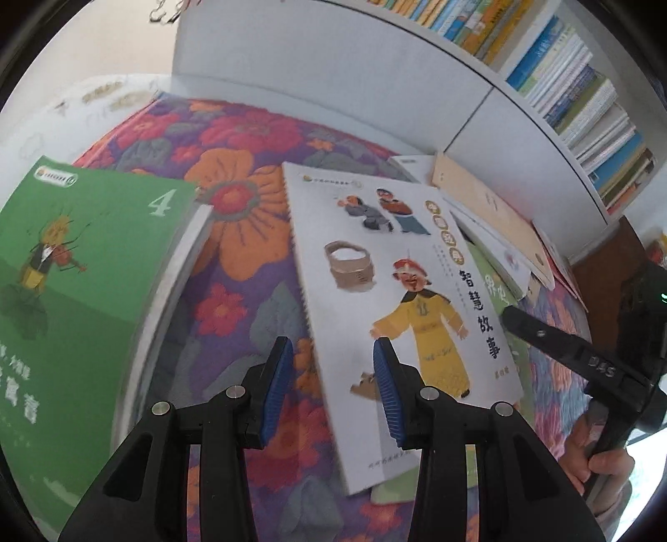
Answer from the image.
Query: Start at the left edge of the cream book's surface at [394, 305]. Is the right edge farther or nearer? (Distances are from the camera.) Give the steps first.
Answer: Normal (right, down, forward): [0.35, -0.51, -0.79]
Result: farther
